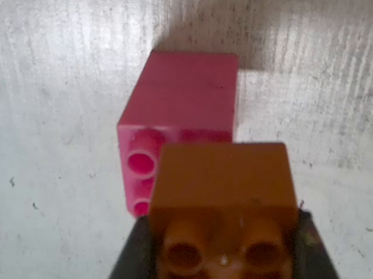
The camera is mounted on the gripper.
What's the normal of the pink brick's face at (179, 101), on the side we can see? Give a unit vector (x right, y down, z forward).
[0.00, -0.75, -0.66]
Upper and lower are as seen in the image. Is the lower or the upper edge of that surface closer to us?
Lower.
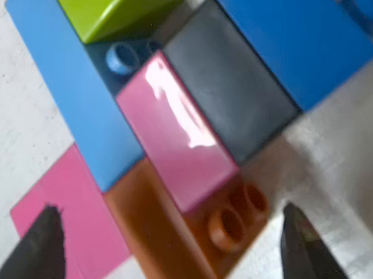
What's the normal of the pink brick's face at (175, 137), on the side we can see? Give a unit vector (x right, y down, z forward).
[-0.48, 0.25, -0.84]
